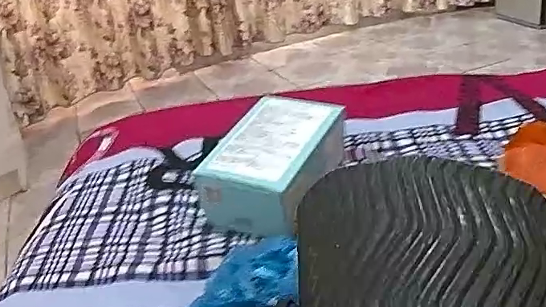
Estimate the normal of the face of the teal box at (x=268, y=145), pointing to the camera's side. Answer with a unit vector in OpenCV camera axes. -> [-0.12, -0.81, -0.57]
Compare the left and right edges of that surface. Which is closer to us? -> Right.
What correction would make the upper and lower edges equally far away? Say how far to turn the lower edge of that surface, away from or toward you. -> Turn it 56° away from me.
